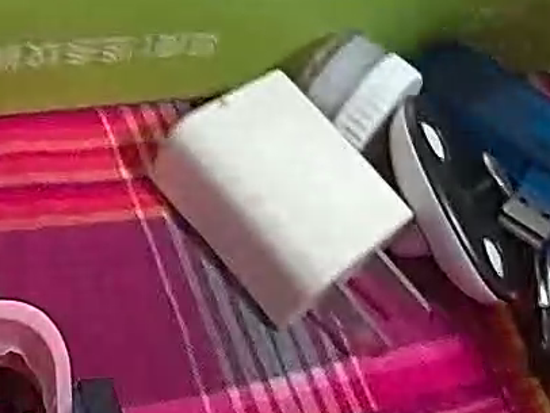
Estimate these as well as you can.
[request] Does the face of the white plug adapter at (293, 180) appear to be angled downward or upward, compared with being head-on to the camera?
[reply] Up
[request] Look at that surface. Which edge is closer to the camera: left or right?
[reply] Left
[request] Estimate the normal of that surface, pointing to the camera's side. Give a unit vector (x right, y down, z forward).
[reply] [0.37, -0.53, -0.76]
